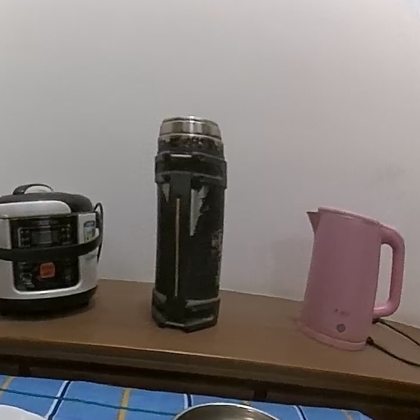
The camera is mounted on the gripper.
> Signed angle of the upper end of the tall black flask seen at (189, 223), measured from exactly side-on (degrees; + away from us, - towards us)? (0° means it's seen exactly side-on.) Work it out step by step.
Ends: upper (187, 116); lower (183, 331)
Axis, lower to upper (right, down, forward): (0.05, -1.00, 0.04)
Result: 0
